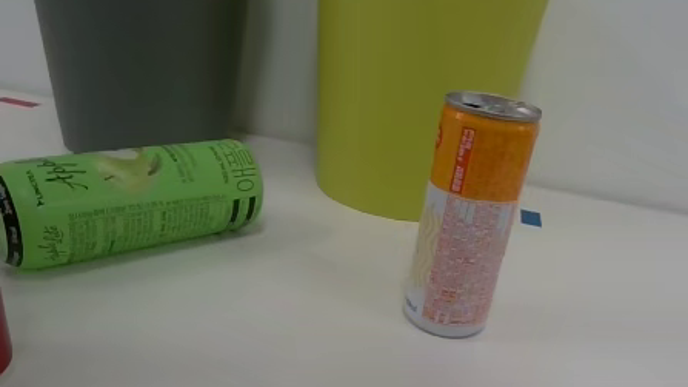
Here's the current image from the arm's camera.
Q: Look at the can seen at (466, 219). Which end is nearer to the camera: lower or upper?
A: upper
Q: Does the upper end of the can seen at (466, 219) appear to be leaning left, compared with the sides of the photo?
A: no
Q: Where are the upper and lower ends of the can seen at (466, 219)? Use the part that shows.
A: (495, 96) and (439, 335)
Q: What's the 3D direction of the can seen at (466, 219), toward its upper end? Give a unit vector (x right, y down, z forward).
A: [0.12, -0.93, -0.36]
